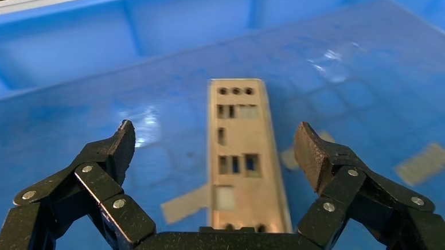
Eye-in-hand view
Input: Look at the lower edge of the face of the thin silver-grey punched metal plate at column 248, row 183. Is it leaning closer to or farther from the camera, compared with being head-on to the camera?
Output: Closer.
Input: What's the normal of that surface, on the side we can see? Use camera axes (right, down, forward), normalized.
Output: [0.03, -0.56, -0.83]
